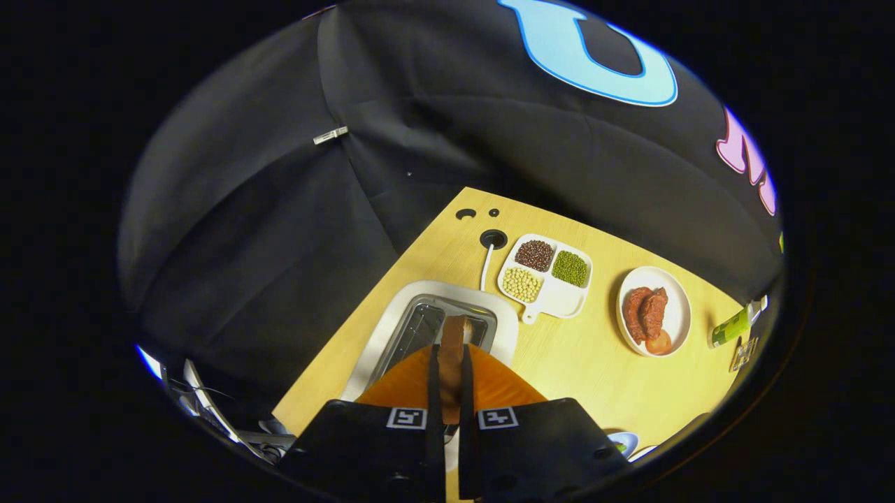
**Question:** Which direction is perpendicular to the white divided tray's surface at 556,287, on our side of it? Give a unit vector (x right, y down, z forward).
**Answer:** [-0.12, -0.61, -0.78]

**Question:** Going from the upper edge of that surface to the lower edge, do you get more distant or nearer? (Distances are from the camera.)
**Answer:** Nearer

